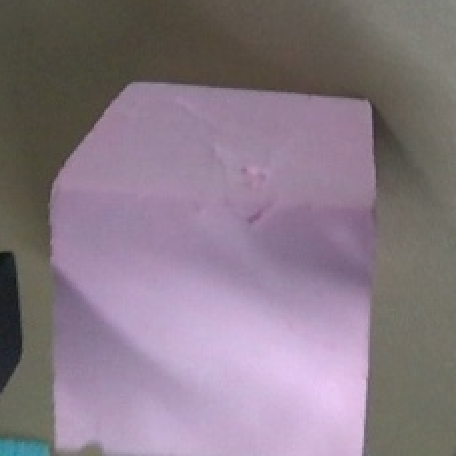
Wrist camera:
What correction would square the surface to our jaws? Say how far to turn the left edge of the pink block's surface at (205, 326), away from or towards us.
turn it towards us by 3 degrees

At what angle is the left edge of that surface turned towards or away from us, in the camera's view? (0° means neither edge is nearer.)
away by 11 degrees

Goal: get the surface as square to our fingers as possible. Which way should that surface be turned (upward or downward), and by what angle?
turn it up by 4 degrees

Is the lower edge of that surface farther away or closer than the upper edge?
farther away

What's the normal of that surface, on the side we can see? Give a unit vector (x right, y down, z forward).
(-0.13, 0.48, -0.87)

